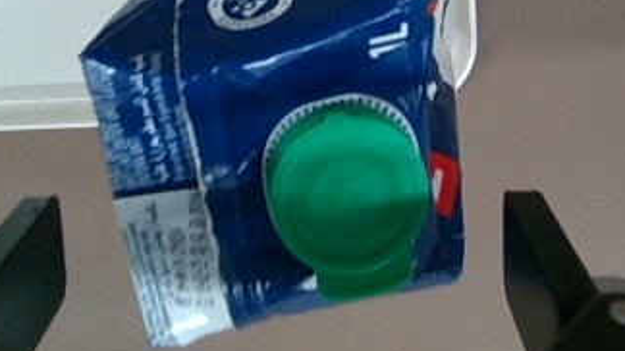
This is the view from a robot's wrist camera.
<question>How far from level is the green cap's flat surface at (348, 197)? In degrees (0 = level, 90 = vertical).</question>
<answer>12°.</answer>
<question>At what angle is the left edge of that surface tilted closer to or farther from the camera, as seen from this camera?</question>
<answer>Closer to the camera by 3°.</answer>
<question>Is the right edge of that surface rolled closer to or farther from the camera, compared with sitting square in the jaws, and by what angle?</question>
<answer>Farther from the camera by 1°.</answer>
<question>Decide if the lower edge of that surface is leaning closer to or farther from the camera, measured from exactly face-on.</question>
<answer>Farther from the camera.</answer>
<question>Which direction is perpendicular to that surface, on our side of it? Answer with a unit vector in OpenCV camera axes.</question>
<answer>x=0.00, y=0.38, z=-0.92</answer>
